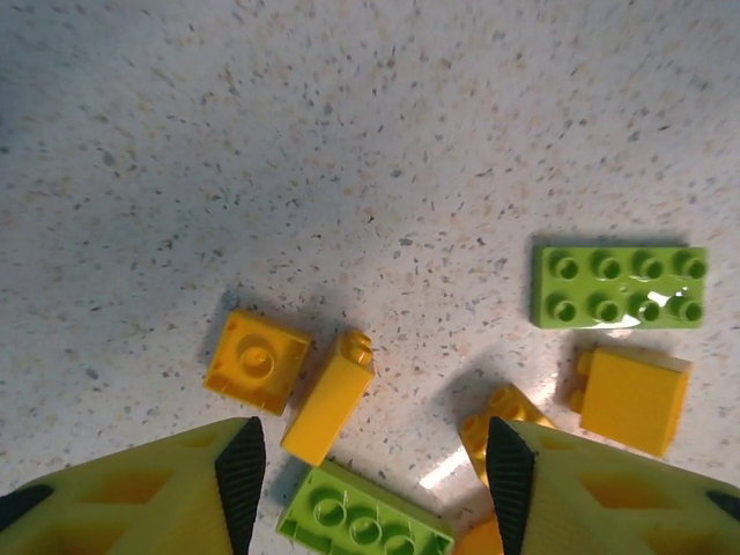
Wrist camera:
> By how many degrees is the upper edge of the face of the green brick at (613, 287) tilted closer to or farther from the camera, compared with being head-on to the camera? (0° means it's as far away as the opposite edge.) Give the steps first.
Normal (right, down, forward): [0.00, 0.08, -1.00]
Result: Closer by 6 degrees.
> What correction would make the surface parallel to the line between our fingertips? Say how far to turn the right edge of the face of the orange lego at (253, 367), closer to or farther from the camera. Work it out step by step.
Normal (right, down, forward): [0.13, 0.28, -0.95]
Line between the fingertips: [1.00, 0.00, -0.02]
Result: Turn it closer to the camera by 9 degrees.
